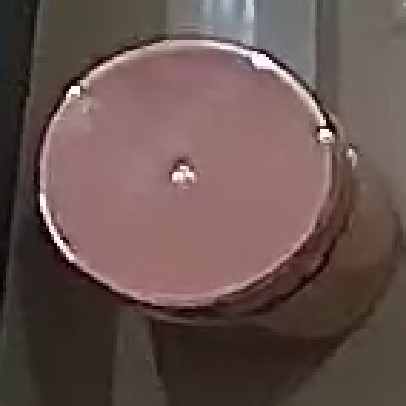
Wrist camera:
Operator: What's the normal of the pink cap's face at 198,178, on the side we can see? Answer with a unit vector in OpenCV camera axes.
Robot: (-0.23, -0.22, -0.95)
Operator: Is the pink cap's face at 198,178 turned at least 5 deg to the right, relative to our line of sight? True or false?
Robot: False
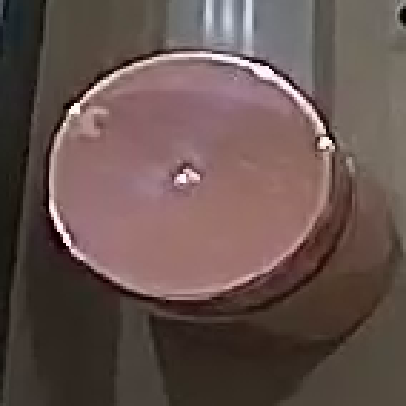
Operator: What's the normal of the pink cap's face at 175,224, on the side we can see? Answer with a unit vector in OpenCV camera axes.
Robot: (-0.24, -0.24, -0.94)
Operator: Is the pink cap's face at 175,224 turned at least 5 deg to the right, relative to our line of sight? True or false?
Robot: False
